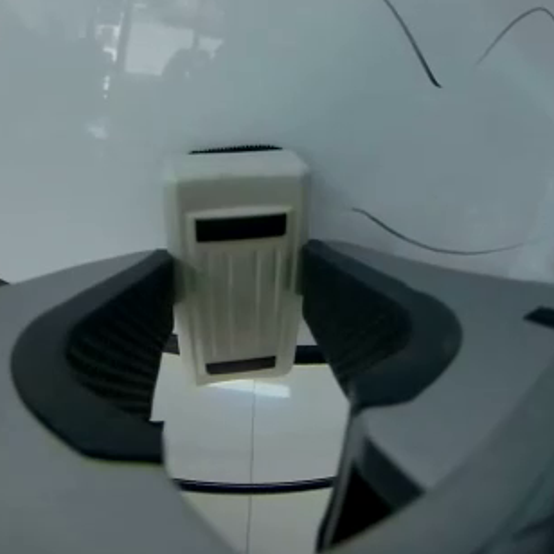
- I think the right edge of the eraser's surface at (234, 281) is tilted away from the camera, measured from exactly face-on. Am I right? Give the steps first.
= Normal (right, down, forward): (0.25, 0.60, -0.76)
Result: Yes.
